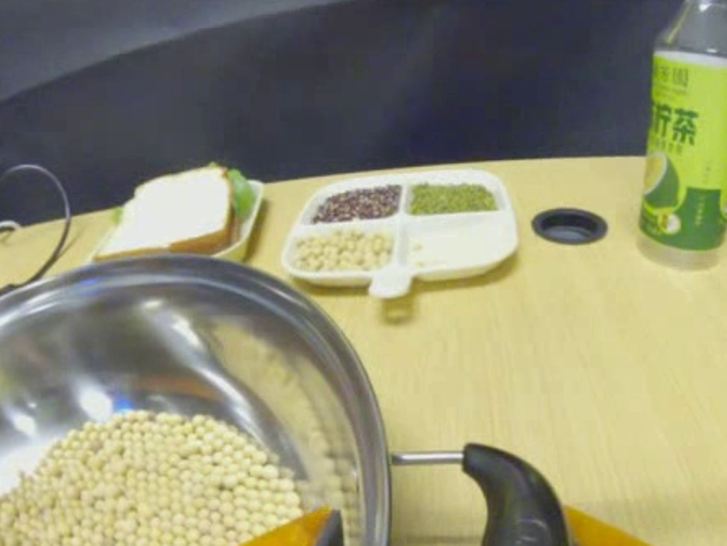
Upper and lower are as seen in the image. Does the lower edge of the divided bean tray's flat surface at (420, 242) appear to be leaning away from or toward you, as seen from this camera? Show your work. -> Normal (right, down, forward): x=-0.18, y=-0.80, z=-0.57
Result: Toward
